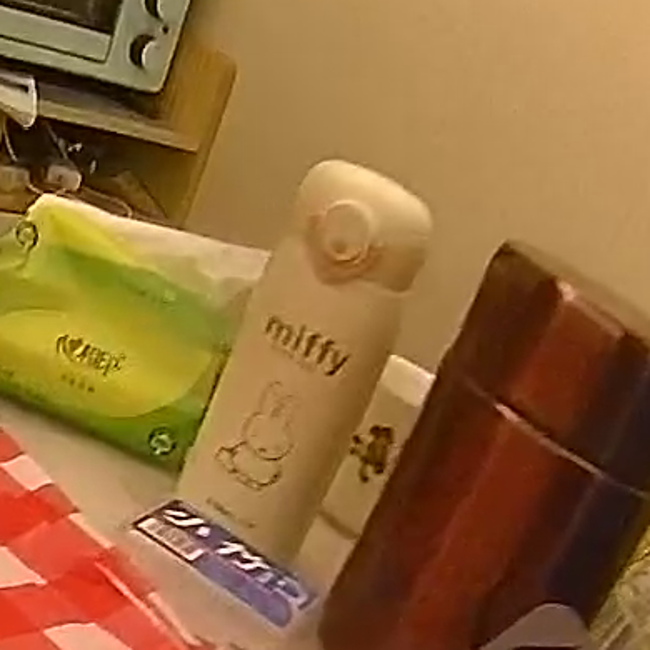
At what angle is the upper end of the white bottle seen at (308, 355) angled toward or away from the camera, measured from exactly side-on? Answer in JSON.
{"direction": "toward", "degrees": 14}

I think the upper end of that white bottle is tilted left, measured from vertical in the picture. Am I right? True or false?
False

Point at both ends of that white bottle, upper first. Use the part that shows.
(368, 169) and (238, 540)

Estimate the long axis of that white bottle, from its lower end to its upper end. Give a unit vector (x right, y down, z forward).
[0.35, -0.91, -0.22]

